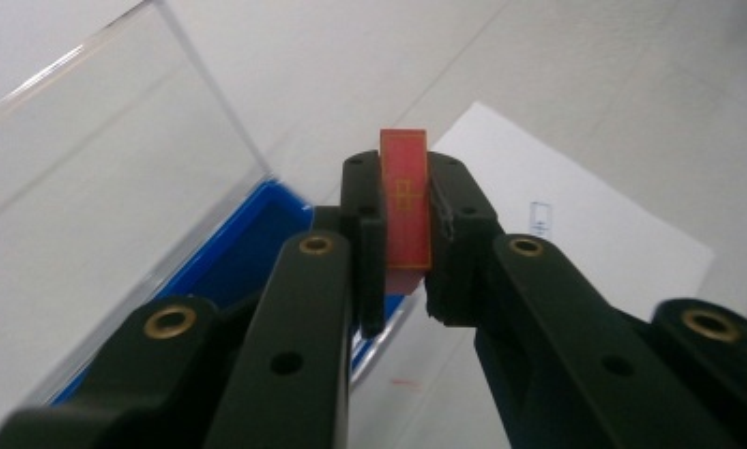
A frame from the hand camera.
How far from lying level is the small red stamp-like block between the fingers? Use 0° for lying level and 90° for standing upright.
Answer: 8°.
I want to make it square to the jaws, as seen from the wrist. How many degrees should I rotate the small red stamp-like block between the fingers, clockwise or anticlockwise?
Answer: Turn it clockwise by 3°.
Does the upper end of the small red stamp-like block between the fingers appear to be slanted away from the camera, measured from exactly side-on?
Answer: Yes.
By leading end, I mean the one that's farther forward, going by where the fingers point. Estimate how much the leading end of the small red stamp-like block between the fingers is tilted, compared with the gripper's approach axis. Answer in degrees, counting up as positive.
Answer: 57
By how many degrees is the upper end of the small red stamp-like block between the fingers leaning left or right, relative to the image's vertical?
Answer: Left by 4°.
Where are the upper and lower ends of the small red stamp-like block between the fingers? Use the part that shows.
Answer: (402, 128) and (413, 272)
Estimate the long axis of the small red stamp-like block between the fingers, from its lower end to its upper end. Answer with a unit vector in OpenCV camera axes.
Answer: [-0.05, -0.96, 0.26]
